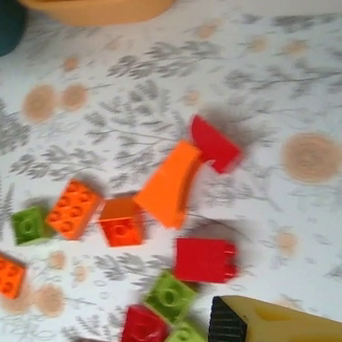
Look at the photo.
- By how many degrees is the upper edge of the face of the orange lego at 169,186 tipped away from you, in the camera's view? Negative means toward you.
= 7
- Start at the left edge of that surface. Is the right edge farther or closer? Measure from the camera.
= Closer
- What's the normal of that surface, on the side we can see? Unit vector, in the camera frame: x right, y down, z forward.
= x=-0.27, y=-0.15, z=-0.95
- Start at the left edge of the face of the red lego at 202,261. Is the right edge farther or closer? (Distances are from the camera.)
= Closer
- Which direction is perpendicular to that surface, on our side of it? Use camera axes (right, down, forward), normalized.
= x=-0.26, y=-0.17, z=-0.95
